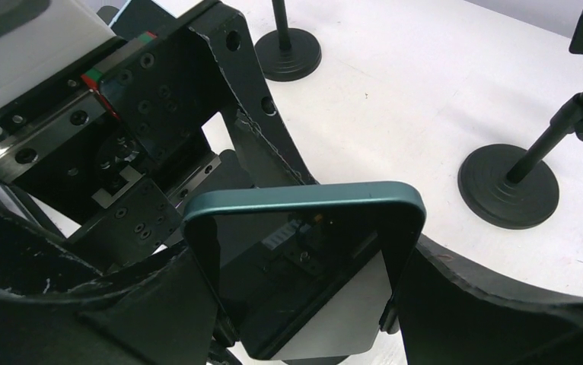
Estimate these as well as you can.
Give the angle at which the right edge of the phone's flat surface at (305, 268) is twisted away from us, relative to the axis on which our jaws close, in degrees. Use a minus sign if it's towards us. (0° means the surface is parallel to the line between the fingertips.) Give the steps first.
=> Normal (right, down, forward): x=0.06, y=0.64, z=-0.77
Line between the fingertips: x=1.00, y=0.00, z=-0.07
Result: 6
